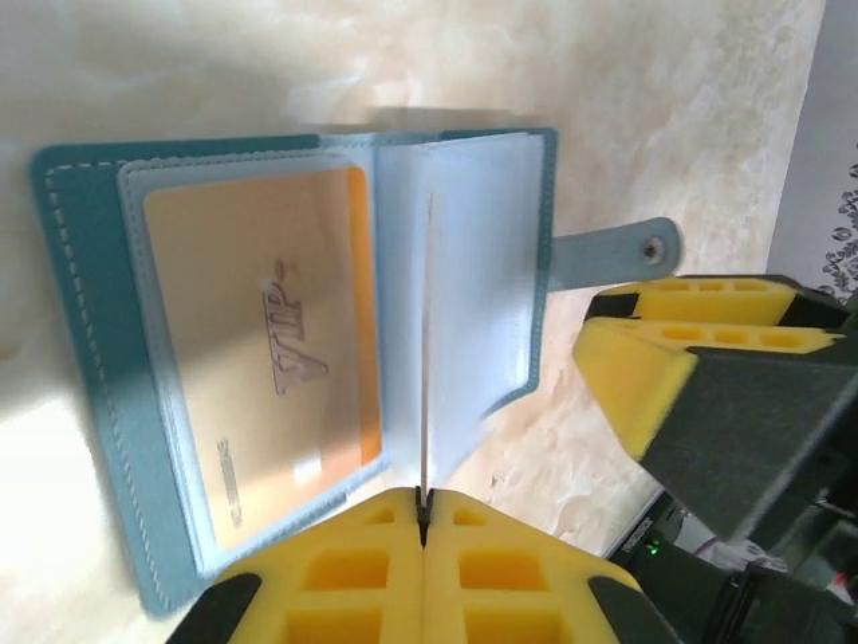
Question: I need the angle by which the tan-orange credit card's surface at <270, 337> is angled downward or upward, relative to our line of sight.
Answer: 17 degrees down

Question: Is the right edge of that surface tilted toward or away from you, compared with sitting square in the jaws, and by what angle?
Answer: 47 degrees away

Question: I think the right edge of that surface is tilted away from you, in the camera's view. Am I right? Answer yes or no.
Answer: yes

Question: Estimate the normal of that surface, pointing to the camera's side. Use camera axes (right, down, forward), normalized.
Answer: (0.73, 0.23, -0.64)

